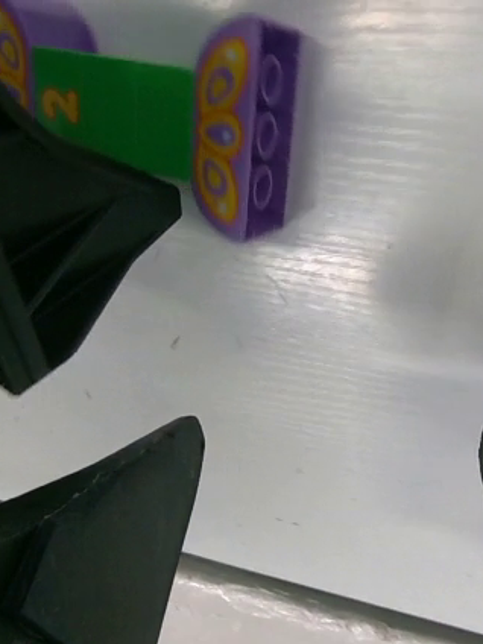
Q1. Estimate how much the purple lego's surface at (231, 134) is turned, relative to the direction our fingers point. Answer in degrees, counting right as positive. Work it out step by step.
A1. Normal (right, down, forward): x=-0.50, y=0.27, z=-0.82
Fingers: x=0.14, y=-0.72, z=0.68
Result: -22

